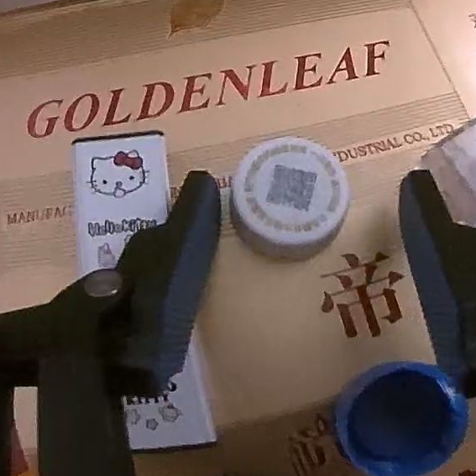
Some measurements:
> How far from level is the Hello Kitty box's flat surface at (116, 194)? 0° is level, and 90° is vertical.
6 degrees.
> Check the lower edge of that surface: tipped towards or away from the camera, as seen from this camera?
Towards.
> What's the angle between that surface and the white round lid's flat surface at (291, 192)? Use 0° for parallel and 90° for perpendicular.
4 degrees.
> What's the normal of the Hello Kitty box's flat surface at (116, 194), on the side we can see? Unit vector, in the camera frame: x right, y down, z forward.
(0.07, -0.14, -0.99)
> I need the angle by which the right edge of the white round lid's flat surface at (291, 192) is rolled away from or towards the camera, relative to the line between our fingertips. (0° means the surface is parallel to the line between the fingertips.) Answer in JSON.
{"direction": "away", "degrees": 7}
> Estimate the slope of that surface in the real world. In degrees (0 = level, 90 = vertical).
2 degrees.
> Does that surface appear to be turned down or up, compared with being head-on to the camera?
Up.
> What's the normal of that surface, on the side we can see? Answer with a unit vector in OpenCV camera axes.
(0.01, -0.19, -0.98)
